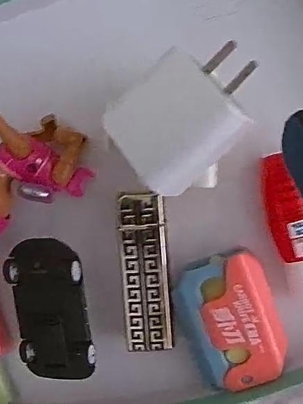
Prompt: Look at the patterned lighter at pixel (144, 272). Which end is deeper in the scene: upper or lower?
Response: the lower end

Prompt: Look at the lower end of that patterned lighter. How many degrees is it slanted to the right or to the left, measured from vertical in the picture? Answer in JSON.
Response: {"direction": "right", "degrees": 4}

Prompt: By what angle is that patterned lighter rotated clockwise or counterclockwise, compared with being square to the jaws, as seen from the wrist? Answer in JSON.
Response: {"direction": "CCW", "degrees": 5}

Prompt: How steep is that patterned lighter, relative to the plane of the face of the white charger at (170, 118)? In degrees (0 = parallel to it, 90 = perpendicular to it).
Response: 4°

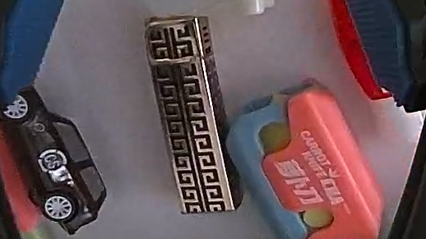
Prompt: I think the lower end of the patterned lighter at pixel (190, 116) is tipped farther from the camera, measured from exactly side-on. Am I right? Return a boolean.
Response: true

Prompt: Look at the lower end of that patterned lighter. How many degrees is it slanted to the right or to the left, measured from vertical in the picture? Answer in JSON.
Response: {"direction": "right", "degrees": 11}

